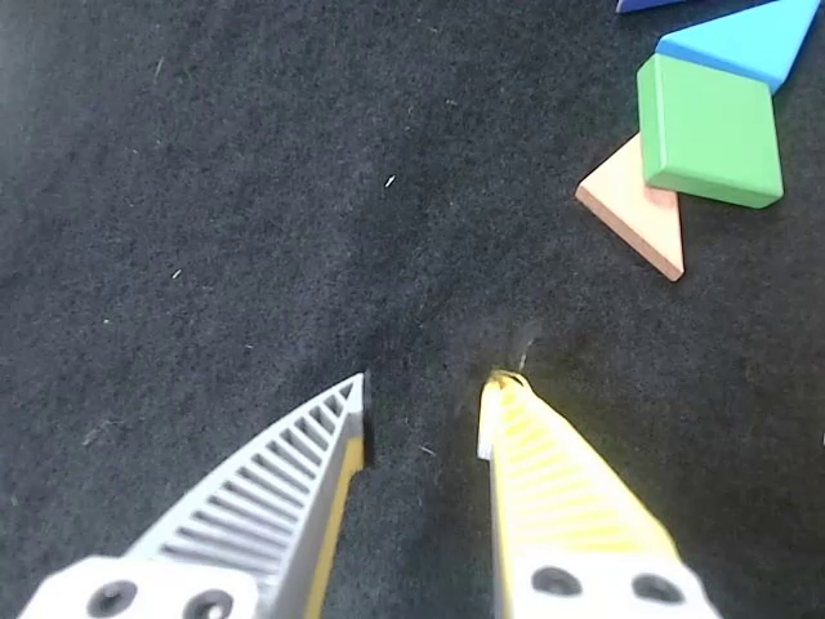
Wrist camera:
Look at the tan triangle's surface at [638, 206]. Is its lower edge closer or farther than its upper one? closer
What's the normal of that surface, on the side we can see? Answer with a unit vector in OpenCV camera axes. (-0.10, -0.18, -0.98)
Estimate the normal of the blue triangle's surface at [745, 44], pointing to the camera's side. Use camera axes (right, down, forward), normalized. (-0.10, -0.26, -0.96)
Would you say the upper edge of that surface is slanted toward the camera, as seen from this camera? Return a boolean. false
